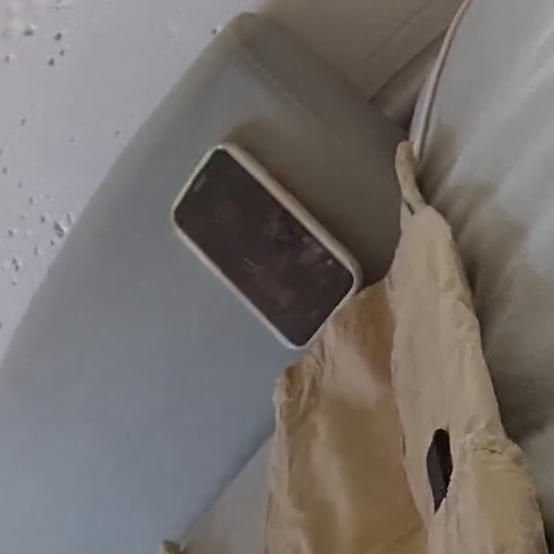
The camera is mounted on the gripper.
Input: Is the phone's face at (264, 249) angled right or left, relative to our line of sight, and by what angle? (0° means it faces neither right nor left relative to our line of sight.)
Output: 28 degrees left.
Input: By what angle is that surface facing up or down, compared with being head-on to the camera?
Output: 8 degrees down.
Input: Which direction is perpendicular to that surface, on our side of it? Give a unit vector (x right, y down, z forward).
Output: [-0.44, 0.16, -0.88]
